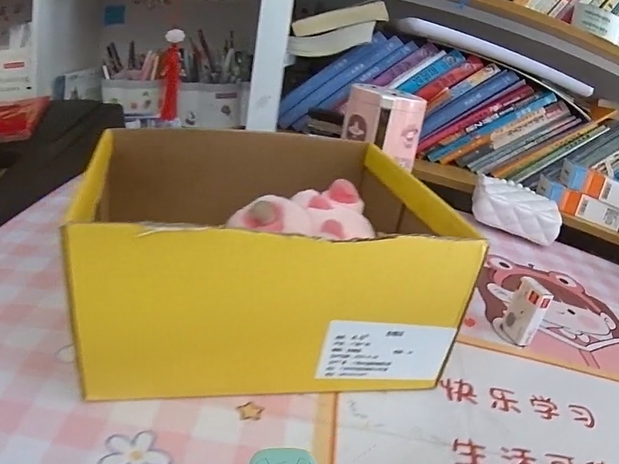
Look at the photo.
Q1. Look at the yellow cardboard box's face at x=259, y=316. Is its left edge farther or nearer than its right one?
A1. Nearer.

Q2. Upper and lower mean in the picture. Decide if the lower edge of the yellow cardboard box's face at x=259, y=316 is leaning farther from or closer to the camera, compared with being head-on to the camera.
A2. Farther from the camera.

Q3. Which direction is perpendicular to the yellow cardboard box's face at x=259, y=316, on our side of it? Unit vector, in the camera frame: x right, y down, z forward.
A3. (0.23, 0.42, -0.87)

